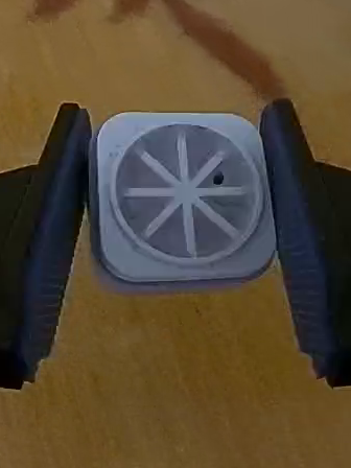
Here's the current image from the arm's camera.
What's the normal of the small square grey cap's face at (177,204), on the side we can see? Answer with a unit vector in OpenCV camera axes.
x=0.19, y=-0.15, z=-0.97
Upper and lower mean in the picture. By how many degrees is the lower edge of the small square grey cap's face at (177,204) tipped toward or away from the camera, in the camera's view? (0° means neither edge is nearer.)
12 deg toward the camera
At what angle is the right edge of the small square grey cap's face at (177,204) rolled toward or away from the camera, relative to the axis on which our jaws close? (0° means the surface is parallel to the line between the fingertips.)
11 deg away from the camera
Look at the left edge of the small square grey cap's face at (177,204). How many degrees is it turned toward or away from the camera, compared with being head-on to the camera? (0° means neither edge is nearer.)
11 deg toward the camera
